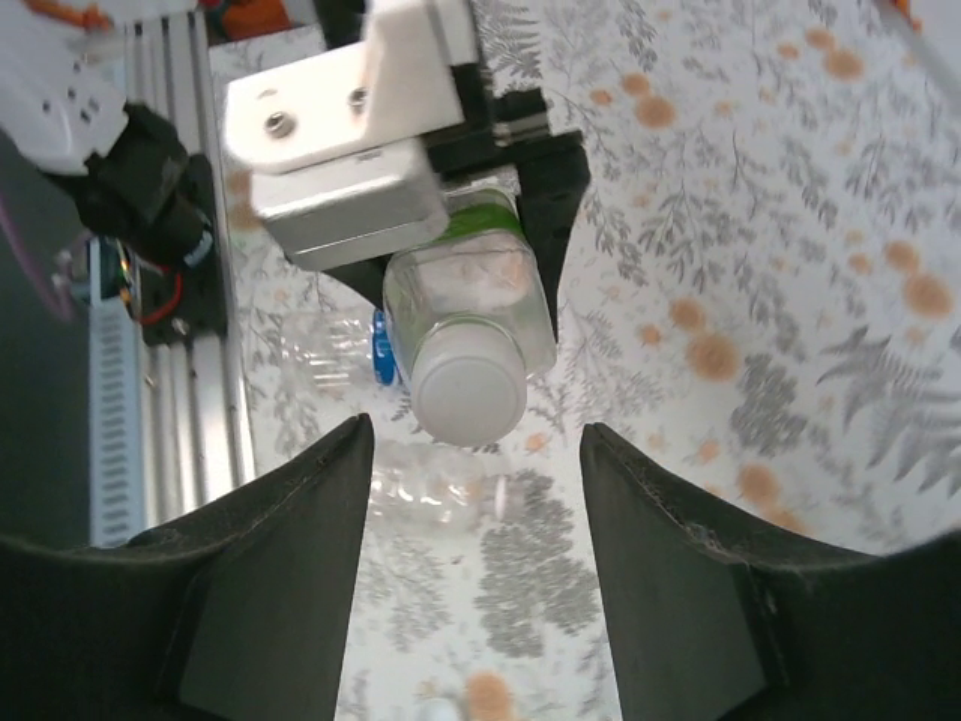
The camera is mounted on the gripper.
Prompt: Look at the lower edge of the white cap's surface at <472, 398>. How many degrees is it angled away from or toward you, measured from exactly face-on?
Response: 28 degrees away

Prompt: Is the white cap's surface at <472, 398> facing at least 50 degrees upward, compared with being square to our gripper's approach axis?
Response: Nope

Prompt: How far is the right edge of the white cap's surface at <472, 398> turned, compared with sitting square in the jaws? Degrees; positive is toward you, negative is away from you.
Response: -2

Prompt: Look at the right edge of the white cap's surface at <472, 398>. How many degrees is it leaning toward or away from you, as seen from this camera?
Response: 0 degrees

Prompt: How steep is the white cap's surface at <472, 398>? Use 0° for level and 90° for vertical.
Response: 47 degrees

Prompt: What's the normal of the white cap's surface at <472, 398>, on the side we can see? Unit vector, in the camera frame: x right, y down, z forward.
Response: (0.02, 0.42, -0.91)

